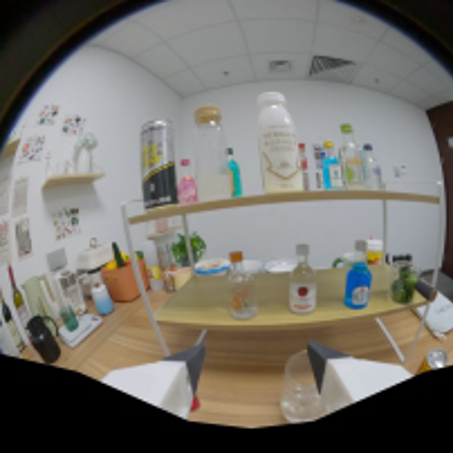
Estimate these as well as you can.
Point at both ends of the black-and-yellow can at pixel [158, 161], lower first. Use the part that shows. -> [162, 205] and [158, 119]
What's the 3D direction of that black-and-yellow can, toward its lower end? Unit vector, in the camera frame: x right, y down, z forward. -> [0.13, 0.99, 0.09]
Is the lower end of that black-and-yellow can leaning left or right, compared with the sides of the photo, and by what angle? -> right by 3 degrees
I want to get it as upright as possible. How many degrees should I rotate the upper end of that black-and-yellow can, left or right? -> turn it left by 1 degree
